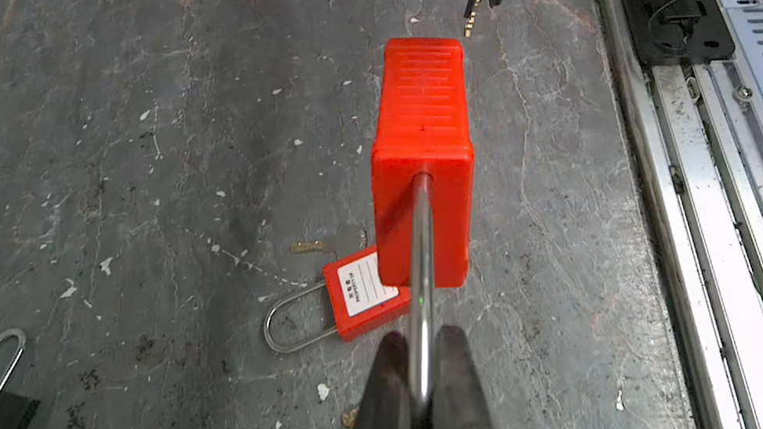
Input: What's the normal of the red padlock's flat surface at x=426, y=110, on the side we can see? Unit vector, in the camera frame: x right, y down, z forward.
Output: [-0.05, -0.69, -0.72]
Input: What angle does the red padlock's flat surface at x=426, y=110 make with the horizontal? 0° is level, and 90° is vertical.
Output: 21 degrees
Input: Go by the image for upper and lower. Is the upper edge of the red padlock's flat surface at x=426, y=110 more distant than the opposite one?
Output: yes
